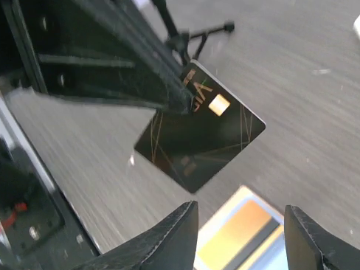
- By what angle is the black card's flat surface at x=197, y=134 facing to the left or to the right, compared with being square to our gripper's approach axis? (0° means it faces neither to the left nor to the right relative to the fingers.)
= 14 degrees to the left
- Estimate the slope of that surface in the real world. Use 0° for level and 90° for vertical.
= 58 degrees
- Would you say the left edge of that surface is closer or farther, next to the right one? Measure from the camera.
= farther
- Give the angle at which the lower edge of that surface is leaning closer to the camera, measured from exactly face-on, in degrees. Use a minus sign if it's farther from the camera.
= -23
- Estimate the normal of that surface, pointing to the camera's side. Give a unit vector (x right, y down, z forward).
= x=-0.39, y=0.37, z=-0.84
